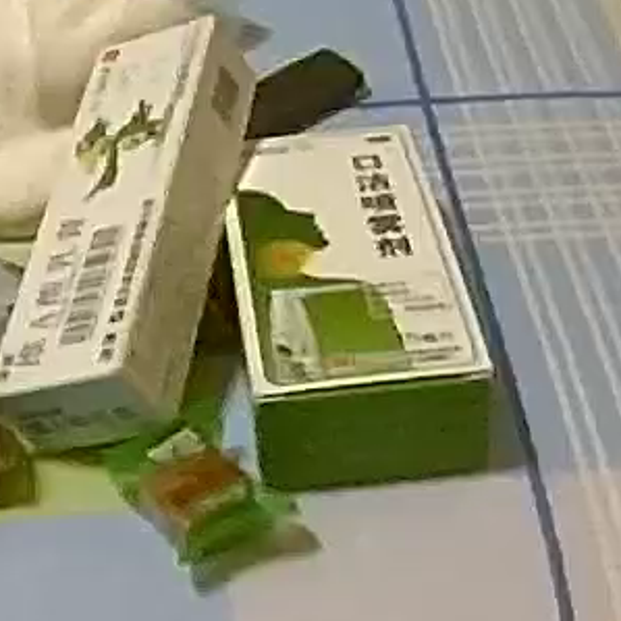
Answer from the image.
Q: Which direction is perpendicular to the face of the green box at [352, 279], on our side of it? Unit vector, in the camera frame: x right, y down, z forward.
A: (-0.04, -0.79, -0.61)
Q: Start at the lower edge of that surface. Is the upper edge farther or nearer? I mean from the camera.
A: farther
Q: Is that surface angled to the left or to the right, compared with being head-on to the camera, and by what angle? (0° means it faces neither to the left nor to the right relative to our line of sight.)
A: to the left by 2 deg
